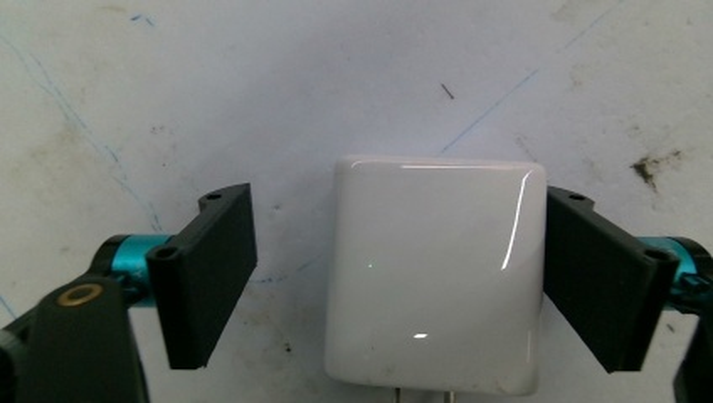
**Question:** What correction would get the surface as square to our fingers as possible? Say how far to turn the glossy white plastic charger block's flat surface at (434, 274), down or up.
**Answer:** Turn it down by 22 degrees.

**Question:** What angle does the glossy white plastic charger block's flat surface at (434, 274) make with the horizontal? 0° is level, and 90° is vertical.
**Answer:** 3 degrees.

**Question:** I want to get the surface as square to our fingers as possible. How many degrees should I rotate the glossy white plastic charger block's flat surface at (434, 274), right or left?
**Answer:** Turn it right by 2 degrees.

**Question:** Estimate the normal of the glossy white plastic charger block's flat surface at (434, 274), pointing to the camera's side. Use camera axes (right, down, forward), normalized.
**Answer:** (-0.04, -0.08, -1.00)

